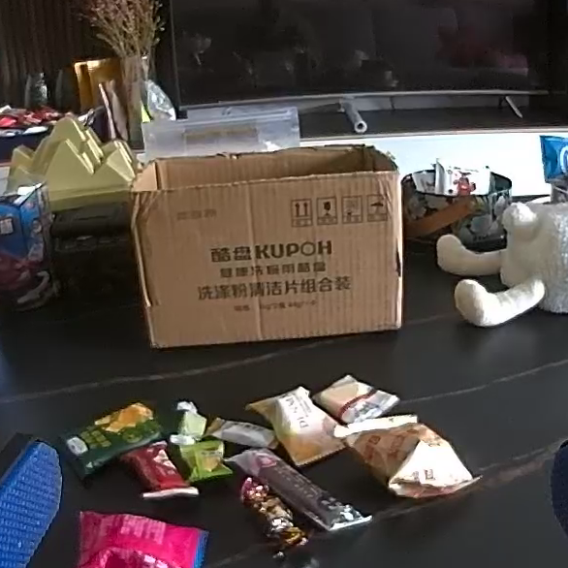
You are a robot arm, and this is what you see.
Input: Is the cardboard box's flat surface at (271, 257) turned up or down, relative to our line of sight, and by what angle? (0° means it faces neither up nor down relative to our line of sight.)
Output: 21° down
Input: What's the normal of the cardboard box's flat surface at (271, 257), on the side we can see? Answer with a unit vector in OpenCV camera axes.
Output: (0.04, 0.40, -0.91)
